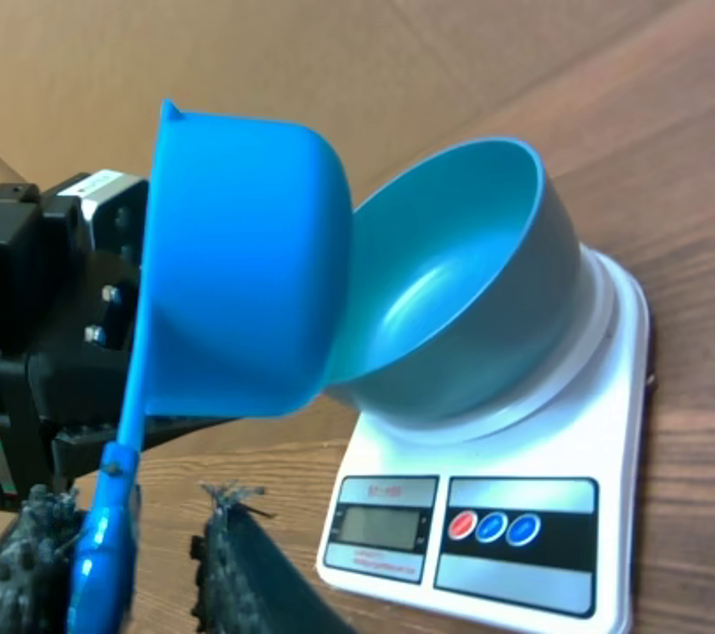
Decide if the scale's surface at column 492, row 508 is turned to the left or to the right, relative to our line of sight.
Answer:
left
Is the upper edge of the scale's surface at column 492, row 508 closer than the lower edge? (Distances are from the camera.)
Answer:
nope
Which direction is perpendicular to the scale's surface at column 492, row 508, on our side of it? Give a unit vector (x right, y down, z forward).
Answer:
[-0.66, -0.53, -0.54]
